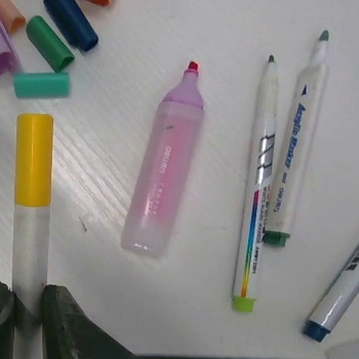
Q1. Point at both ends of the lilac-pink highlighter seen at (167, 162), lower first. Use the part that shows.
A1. (143, 253) and (193, 62)

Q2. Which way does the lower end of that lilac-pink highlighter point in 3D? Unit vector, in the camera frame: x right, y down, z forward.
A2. [-0.23, 0.96, -0.18]

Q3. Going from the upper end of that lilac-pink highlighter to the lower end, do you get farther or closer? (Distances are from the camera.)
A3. closer

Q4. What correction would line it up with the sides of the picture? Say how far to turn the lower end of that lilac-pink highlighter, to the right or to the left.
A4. turn it 15° to the right

